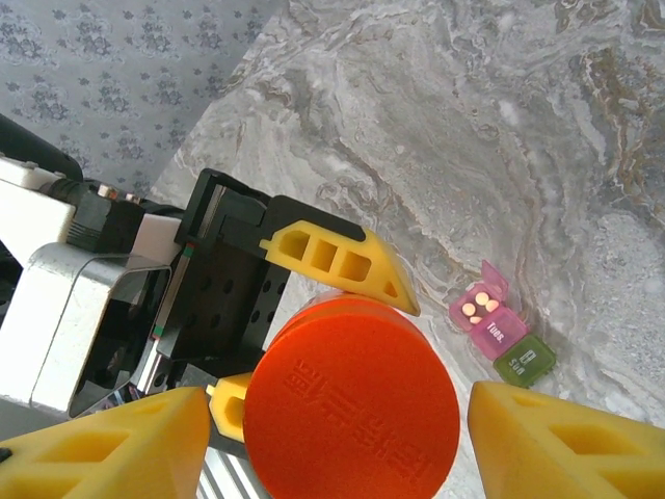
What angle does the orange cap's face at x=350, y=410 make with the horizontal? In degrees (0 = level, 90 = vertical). 31 degrees
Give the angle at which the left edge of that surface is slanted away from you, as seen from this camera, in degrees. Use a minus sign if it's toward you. 0
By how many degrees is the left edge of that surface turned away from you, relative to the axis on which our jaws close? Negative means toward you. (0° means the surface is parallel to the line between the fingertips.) 2
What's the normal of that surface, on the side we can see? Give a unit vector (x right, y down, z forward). x=-0.04, y=-0.07, z=-1.00
